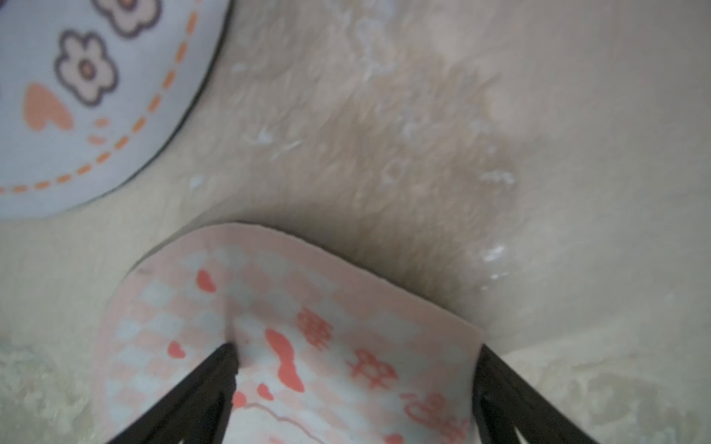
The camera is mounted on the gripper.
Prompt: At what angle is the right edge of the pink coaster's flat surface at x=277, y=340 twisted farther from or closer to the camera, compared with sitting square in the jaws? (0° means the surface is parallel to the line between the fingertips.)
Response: closer by 7 degrees

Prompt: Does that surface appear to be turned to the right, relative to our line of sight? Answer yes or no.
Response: no

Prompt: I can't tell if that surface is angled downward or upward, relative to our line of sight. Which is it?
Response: down

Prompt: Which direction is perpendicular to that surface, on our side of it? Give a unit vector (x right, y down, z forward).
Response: x=-0.11, y=0.25, z=-0.96

